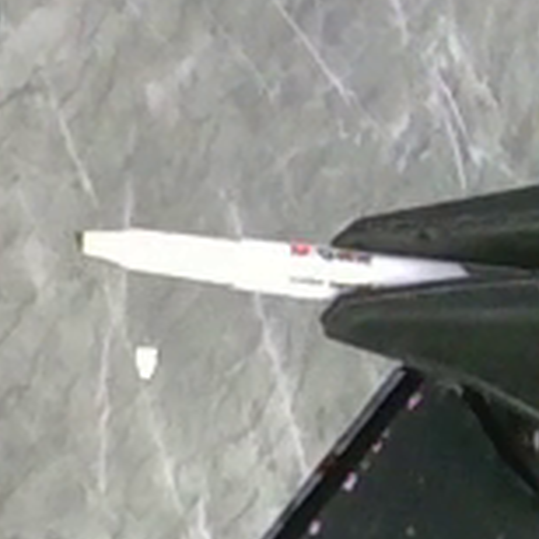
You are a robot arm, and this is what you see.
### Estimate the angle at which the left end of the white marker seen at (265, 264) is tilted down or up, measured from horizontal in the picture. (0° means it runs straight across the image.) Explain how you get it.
Ends: left (80, 249); right (463, 281)
Result: Up by 5 degrees.

